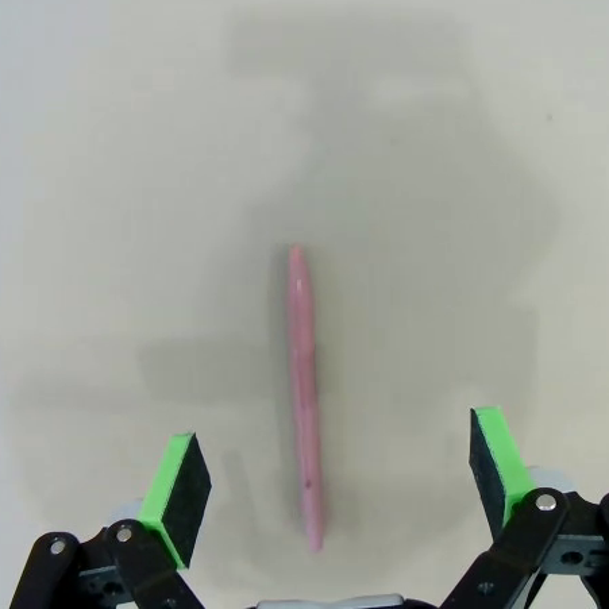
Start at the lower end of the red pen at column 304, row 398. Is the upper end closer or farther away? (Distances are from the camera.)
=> closer
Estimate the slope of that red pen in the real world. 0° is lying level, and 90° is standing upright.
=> 1°
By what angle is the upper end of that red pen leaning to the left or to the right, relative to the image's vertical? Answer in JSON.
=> {"direction": "left", "degrees": 3}
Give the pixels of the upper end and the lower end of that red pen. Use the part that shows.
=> column 297, row 246 and column 314, row 550
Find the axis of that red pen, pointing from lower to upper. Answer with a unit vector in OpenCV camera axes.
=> x=-0.04, y=-0.95, z=-0.30
